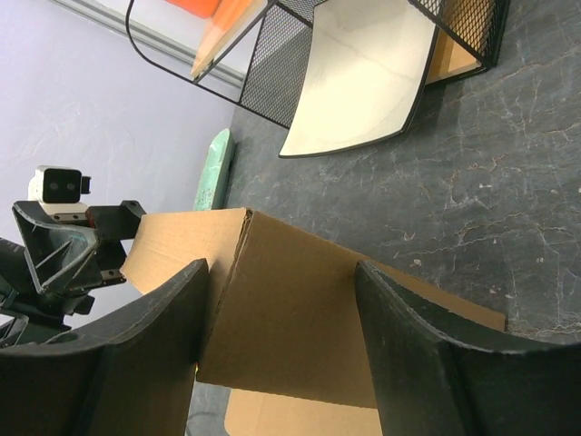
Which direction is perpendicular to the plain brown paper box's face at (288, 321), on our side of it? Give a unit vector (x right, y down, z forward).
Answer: x=0.49, y=-0.07, z=-0.87
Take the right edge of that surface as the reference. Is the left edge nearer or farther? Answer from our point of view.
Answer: nearer
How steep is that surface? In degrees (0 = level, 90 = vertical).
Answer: 88 degrees
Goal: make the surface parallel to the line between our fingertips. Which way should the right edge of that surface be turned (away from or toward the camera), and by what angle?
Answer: turn it 29 degrees toward the camera
